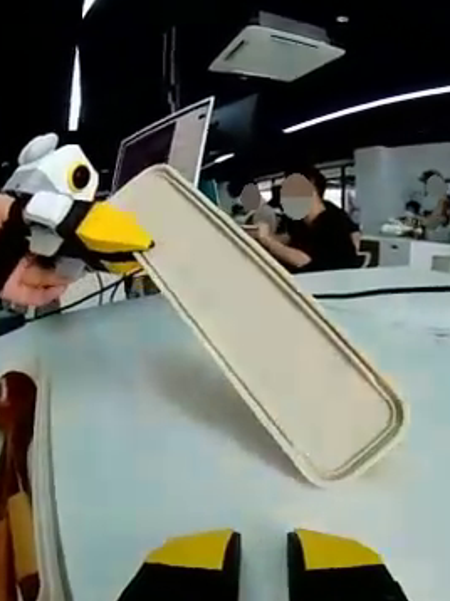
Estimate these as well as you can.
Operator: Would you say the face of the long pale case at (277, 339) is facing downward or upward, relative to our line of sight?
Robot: Upward
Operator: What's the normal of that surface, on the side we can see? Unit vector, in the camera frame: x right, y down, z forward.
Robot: x=-0.25, y=-0.39, z=-0.89
